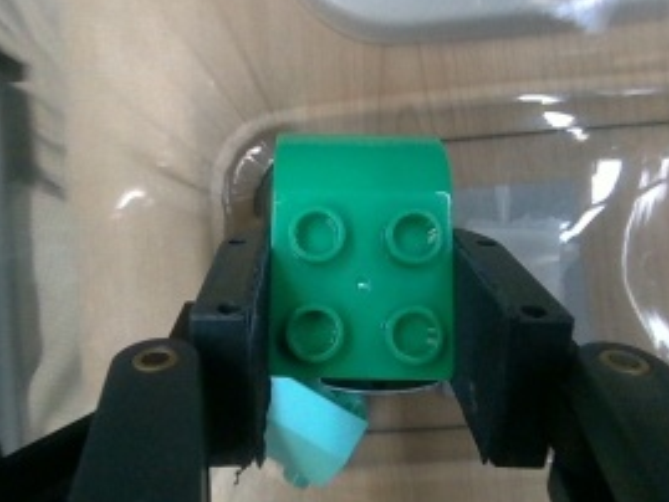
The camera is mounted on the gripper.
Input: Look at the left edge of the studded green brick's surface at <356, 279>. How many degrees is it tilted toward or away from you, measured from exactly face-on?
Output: toward by 3 degrees
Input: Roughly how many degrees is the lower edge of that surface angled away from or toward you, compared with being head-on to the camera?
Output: 0 degrees
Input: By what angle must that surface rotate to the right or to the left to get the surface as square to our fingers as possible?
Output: turn it right by 3 degrees
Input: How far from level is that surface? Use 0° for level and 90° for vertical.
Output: 2 degrees
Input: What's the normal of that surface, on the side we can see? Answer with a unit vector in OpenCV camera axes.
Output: [0.01, -0.05, -1.00]
